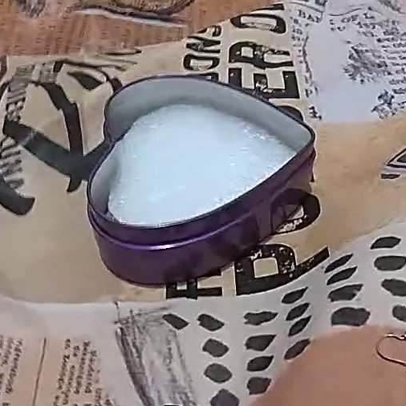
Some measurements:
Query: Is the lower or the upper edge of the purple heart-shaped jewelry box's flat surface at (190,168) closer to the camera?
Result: Lower.
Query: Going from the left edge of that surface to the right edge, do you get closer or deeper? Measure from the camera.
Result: Closer.
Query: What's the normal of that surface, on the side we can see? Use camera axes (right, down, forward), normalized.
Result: x=-0.14, y=-0.67, z=-0.73
